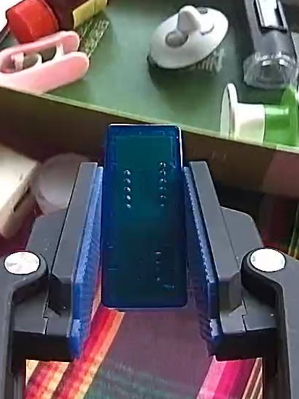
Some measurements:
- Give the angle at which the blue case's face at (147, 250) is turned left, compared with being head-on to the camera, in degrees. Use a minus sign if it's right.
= 4
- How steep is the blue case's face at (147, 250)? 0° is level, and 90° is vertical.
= 21°
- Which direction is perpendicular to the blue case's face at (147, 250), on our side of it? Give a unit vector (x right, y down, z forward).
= (-0.07, -0.12, -0.99)
